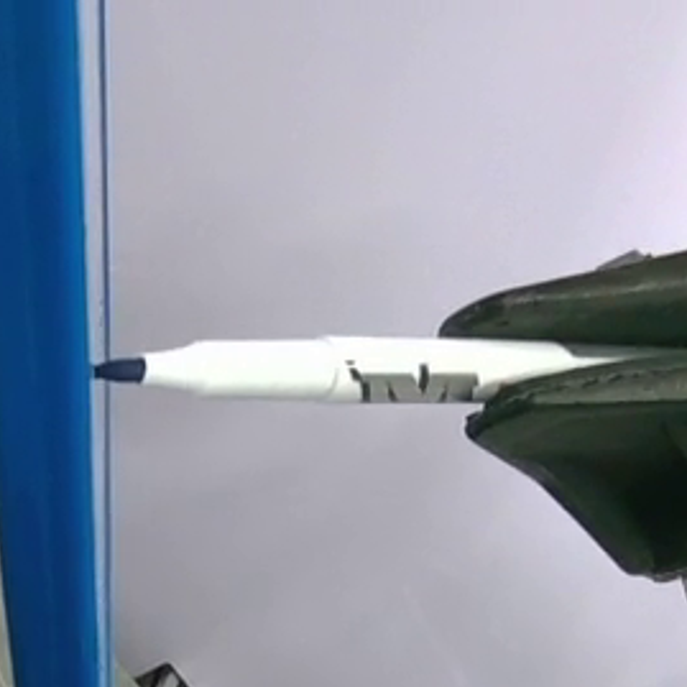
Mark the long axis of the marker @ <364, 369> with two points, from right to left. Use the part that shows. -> <664, 361> and <95, 376>
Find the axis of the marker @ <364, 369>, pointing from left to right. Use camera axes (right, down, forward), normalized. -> (0.84, 0.01, 0.54)
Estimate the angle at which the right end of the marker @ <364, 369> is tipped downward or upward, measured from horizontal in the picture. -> up by 2°
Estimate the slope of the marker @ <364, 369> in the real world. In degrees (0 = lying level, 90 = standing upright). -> 39°
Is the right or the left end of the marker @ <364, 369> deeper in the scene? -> right
